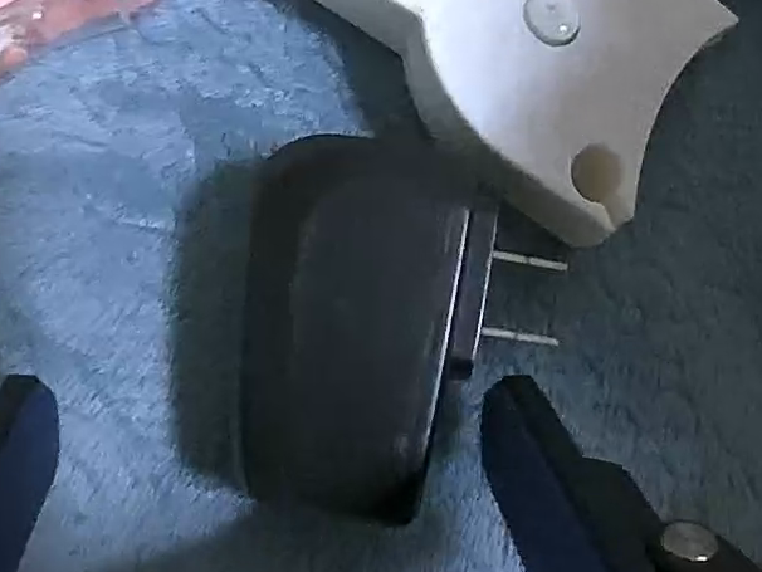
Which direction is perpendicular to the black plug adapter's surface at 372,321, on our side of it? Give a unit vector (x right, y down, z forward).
[0.09, -0.04, -1.00]
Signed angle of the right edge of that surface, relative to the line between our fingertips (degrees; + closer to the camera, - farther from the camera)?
5
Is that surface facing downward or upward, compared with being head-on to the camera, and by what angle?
0°
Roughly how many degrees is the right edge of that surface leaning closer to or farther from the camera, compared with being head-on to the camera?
farther from the camera by 4°
